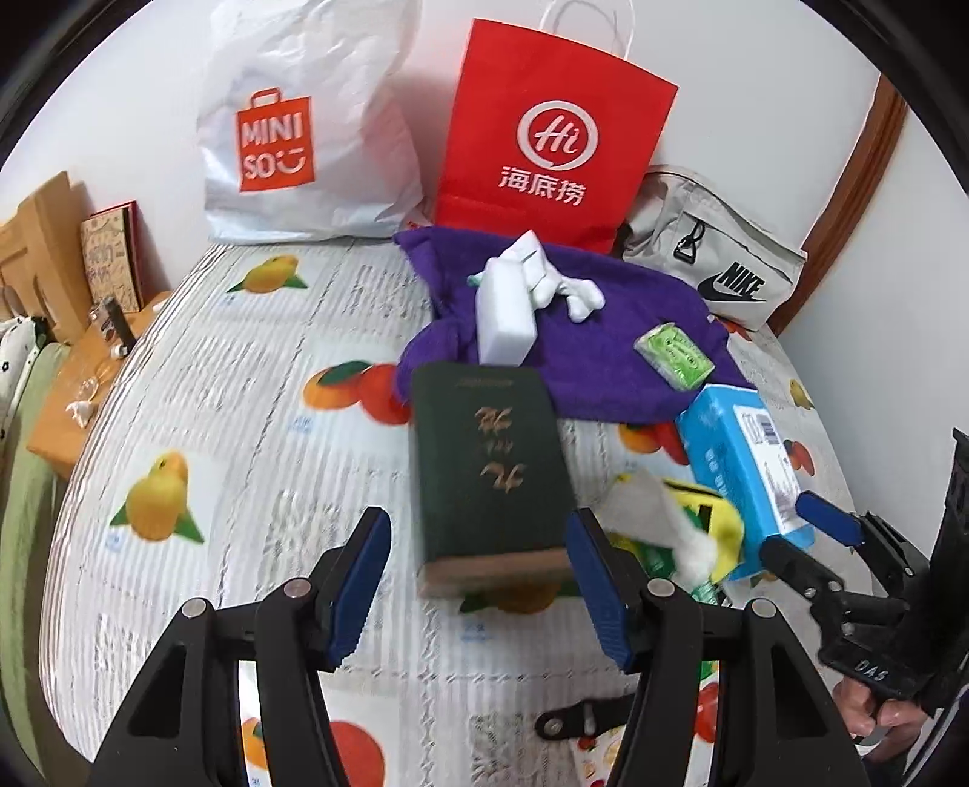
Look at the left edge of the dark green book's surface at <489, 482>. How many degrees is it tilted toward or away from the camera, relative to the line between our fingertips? Toward by 11°
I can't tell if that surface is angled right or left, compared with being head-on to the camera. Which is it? Right
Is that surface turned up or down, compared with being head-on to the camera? Up
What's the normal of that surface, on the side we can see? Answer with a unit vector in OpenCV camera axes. (0.22, -0.61, -0.76)
